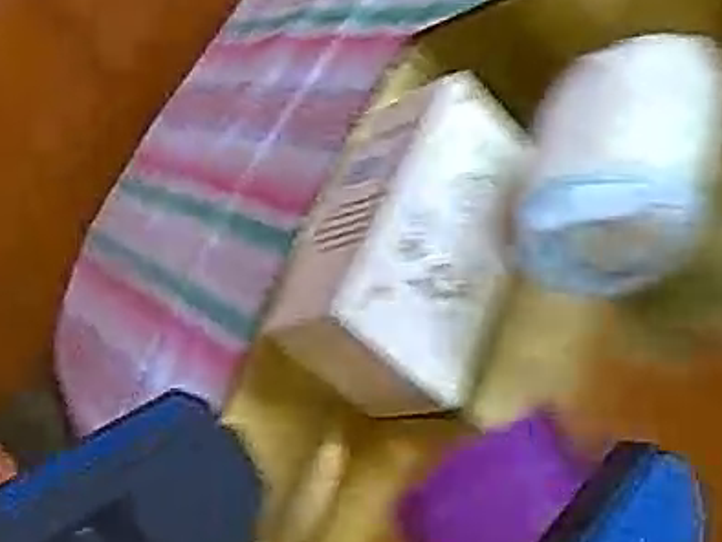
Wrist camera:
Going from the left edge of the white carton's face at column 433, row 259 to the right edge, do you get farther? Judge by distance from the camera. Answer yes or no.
yes
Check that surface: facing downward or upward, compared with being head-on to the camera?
upward
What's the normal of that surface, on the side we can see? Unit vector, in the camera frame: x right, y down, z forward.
[0.55, -0.17, -0.82]
